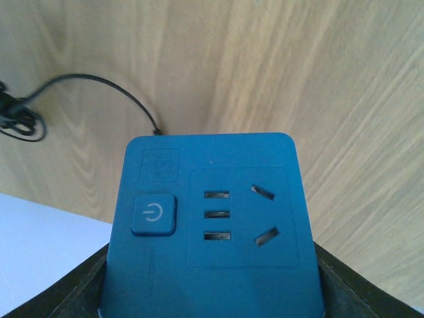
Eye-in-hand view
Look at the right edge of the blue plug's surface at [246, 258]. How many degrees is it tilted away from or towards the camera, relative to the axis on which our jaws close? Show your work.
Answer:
Normal (right, down, forward): [-0.04, -0.48, -0.87]
Line between the fingertips: [1.00, -0.01, 0.00]
Result: Towards by 2 degrees.
